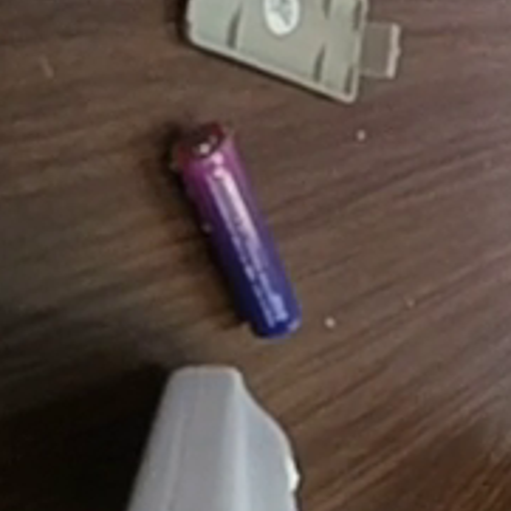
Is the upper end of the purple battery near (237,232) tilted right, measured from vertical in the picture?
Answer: No.
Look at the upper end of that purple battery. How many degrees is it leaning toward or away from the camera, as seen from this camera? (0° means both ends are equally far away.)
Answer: Toward by 35°.
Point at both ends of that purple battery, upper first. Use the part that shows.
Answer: (192,129) and (282,335)
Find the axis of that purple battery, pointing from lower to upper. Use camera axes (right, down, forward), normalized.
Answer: [-0.32, -0.74, -0.60]
